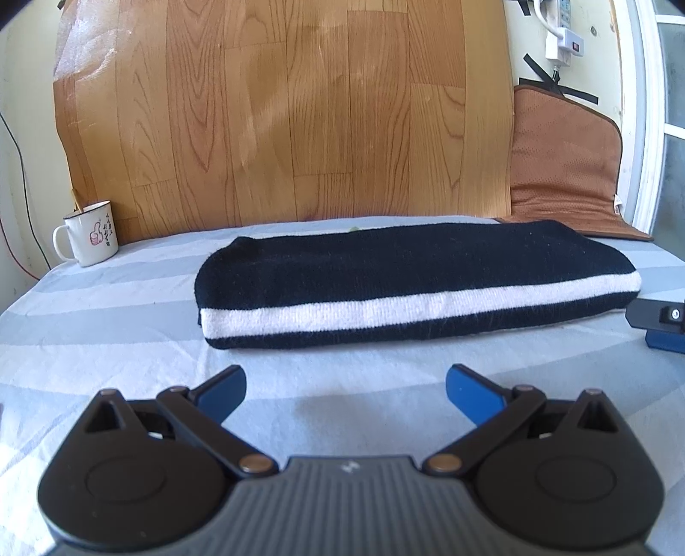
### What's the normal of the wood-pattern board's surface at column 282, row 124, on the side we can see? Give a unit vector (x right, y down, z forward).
[0.13, 0.46, -0.88]

